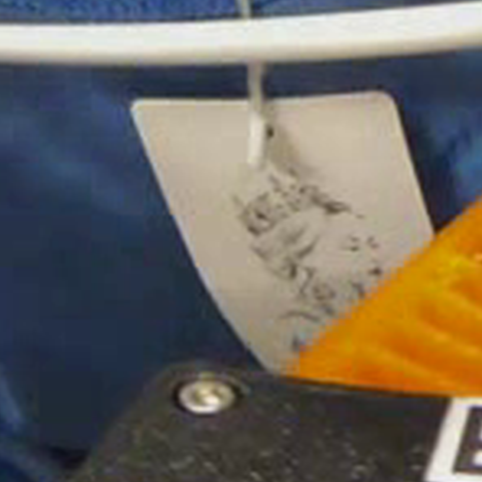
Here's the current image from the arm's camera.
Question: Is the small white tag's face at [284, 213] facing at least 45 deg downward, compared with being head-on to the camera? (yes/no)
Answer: No

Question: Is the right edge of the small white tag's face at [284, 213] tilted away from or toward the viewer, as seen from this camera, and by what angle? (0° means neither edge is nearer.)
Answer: Toward the viewer by 21 deg

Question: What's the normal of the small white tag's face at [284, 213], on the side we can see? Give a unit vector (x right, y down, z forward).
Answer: x=-0.34, y=0.55, z=-0.77

